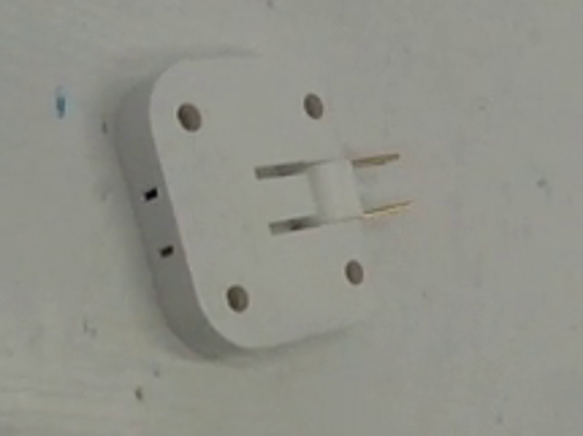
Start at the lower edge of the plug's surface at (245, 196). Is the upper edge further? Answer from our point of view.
yep
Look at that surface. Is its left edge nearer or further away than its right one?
nearer
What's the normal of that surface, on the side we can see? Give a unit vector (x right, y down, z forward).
x=0.60, y=-0.22, z=-0.77
